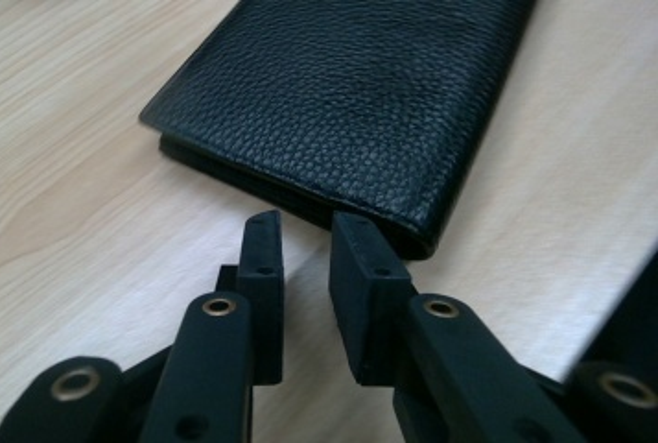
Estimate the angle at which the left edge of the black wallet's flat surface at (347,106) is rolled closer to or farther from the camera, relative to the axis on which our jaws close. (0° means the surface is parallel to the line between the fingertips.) farther from the camera by 7 deg
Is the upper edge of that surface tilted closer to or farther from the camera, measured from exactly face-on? farther from the camera
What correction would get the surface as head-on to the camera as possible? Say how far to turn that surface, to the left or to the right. turn it to the left by 2 deg
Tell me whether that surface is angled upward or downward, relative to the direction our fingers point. upward
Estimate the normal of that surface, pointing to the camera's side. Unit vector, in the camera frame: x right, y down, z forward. (0.01, -0.46, -0.89)
